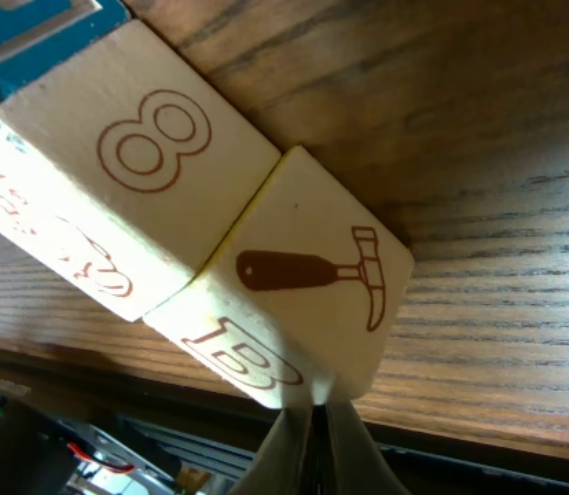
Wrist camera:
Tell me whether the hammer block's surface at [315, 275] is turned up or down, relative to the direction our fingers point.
Up
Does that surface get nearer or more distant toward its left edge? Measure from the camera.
Nearer
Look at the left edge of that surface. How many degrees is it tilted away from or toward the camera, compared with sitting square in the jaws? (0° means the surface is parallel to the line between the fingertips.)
29 deg toward
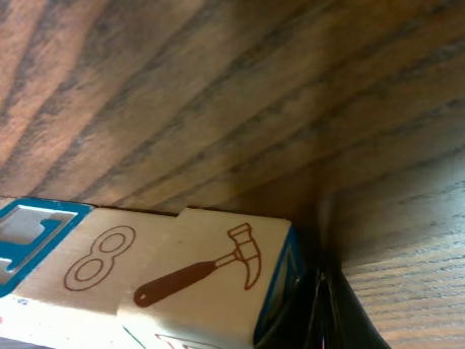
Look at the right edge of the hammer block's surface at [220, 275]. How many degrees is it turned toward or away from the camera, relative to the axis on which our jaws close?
7 deg toward
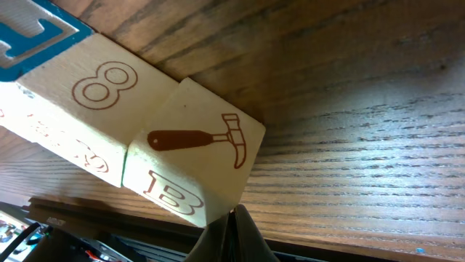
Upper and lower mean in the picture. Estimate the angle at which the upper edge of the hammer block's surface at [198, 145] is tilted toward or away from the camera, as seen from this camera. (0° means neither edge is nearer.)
20 deg away
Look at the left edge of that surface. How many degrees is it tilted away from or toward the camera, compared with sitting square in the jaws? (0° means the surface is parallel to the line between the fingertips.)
19 deg toward
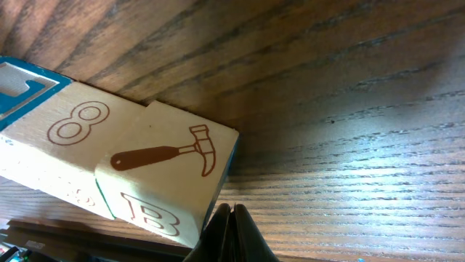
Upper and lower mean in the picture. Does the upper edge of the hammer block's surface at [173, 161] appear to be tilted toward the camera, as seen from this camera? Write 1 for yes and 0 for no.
0
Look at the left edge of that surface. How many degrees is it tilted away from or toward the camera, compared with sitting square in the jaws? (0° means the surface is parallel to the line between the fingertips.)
6 deg toward
